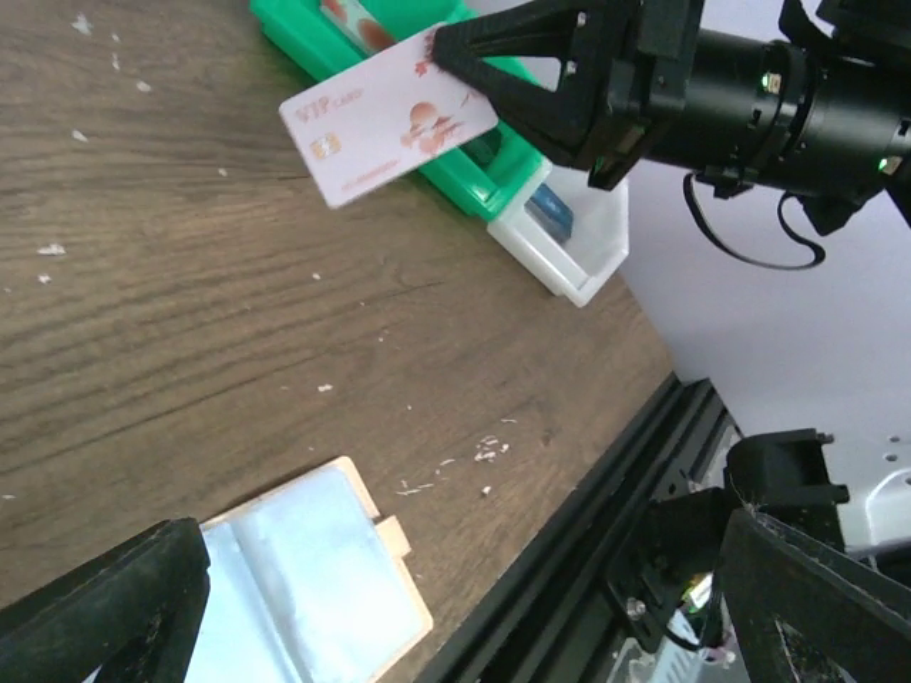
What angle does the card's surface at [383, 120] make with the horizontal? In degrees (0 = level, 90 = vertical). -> 50 deg
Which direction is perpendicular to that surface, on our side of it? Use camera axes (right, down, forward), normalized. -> [0.02, 0.01, -1.00]
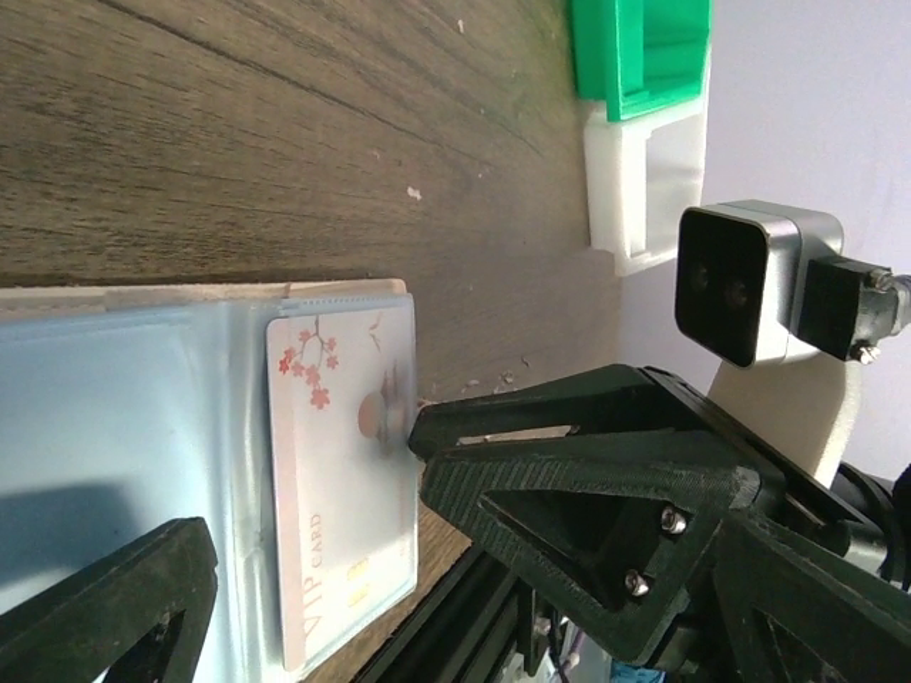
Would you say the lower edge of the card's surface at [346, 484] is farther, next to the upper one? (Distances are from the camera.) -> yep
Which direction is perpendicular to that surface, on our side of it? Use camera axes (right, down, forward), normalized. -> [0.89, 0.10, -0.44]
